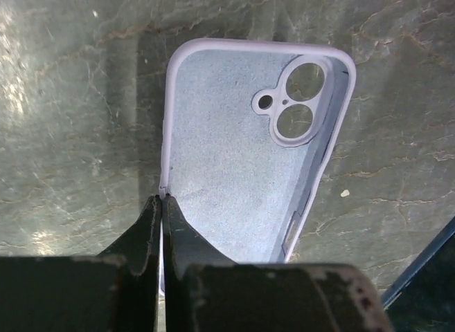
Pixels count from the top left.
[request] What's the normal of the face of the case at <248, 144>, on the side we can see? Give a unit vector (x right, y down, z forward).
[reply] (0.34, 0.47, -0.81)
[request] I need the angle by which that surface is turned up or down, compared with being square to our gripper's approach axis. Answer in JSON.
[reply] {"direction": "up", "degrees": 22}
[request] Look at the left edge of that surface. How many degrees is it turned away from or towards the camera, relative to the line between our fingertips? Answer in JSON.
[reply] {"direction": "towards", "degrees": 10}
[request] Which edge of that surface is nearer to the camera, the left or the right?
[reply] left
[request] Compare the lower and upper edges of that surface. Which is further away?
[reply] lower
